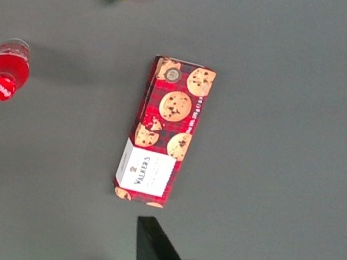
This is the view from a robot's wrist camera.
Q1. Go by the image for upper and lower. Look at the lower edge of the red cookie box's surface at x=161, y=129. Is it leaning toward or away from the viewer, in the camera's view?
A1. away

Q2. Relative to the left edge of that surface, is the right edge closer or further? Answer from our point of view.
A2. further

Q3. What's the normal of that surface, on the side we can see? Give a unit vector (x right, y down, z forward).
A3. x=0.30, y=0.37, z=-0.88

